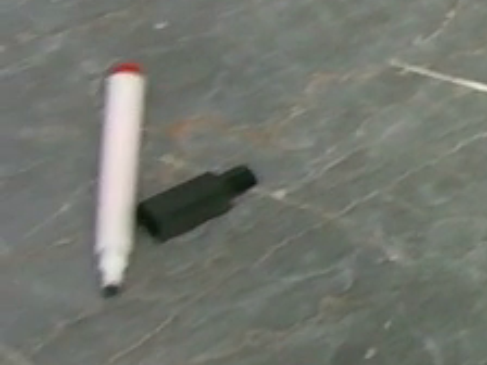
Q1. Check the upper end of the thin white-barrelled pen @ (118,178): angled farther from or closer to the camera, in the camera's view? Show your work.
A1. Ends: upper (126,63); lower (110,294)
Axis, lower to upper (right, down, forward): x=-0.01, y=-0.88, z=0.48
Result: Farther from the camera.

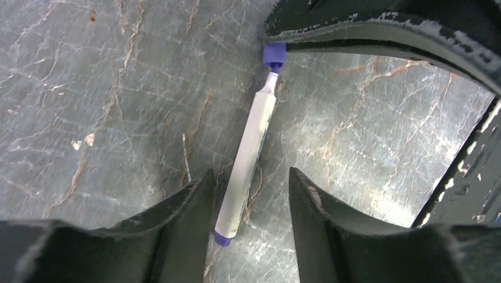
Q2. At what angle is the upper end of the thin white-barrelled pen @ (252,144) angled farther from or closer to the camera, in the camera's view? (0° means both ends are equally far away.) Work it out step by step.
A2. Ends: upper (282,43); lower (221,245)
Axis, lower to upper (right, down, forward): x=0.29, y=-0.95, z=-0.07
Result: Closer to the camera by 5 degrees.

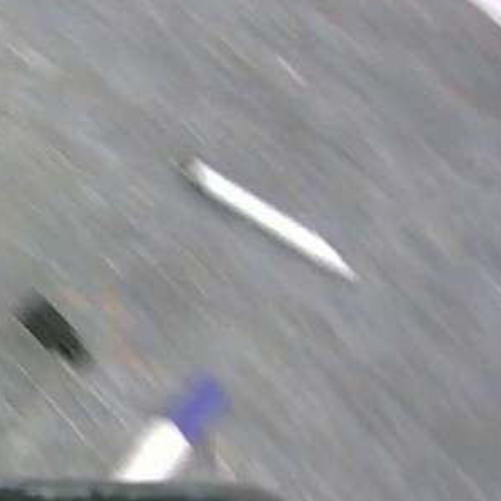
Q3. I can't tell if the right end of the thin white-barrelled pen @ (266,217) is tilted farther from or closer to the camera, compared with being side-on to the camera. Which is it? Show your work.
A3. Ends: right (360,277); left (181,163)
Axis, left to right (right, down, forward): x=0.78, y=0.60, z=0.18
Result: Farther from the camera.

